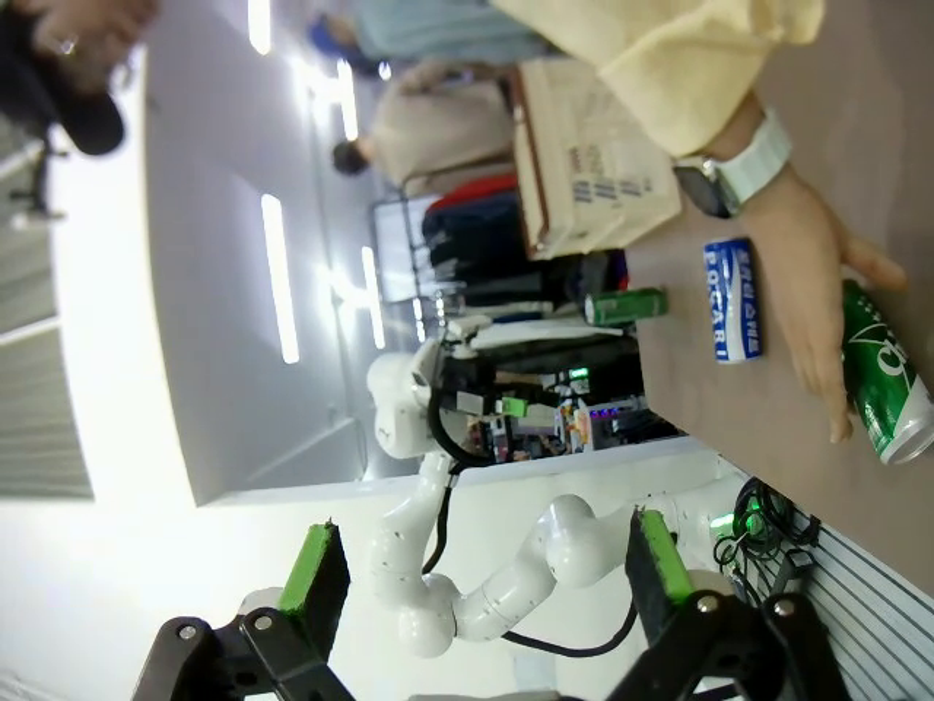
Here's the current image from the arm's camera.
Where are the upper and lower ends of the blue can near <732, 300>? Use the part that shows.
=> <722, 240> and <740, 361>
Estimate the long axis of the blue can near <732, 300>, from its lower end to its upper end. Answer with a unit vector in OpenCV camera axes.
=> (-0.16, -0.99, -0.05)
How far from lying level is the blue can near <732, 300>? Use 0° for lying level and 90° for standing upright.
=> 1 deg
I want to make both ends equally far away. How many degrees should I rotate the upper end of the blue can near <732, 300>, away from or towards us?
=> turn it away from us by 2 deg
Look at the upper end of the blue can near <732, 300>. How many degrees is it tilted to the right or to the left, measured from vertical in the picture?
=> left by 8 deg
